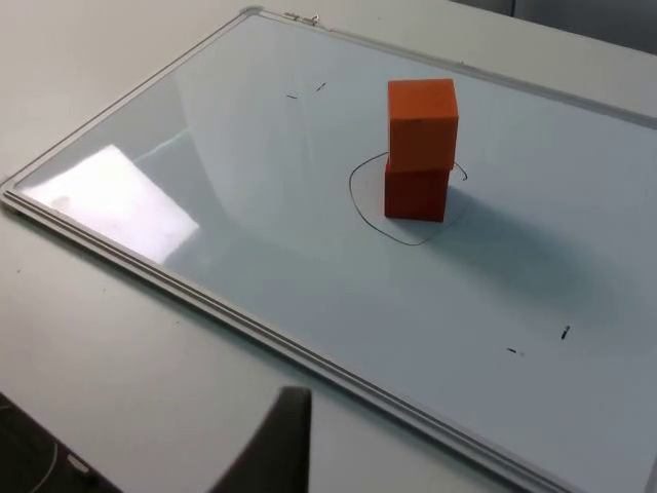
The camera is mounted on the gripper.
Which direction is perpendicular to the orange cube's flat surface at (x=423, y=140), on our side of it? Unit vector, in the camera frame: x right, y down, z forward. (-0.11, 0.71, -0.70)
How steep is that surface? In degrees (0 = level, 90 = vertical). 88 degrees.
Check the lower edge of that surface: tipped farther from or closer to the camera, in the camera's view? Farther from the camera.
